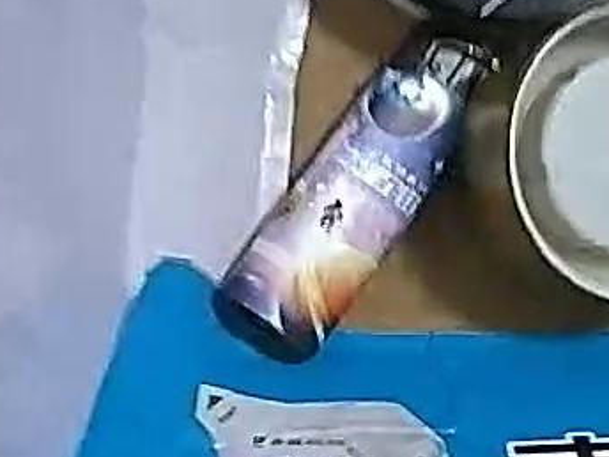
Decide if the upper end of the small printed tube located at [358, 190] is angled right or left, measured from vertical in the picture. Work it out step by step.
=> Ends: upper [464, 35]; lower [251, 344]
Result: Right
